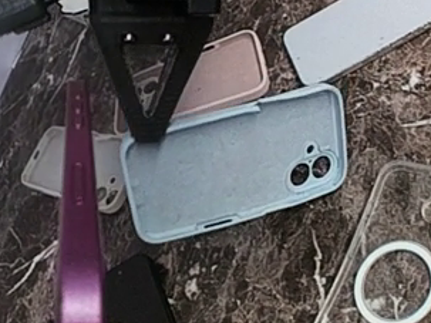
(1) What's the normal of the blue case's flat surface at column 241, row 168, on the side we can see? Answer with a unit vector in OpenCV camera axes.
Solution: (0.27, 0.30, -0.92)
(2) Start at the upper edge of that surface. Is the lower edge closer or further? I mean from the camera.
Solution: Further.
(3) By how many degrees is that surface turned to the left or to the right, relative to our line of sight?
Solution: 19° right.
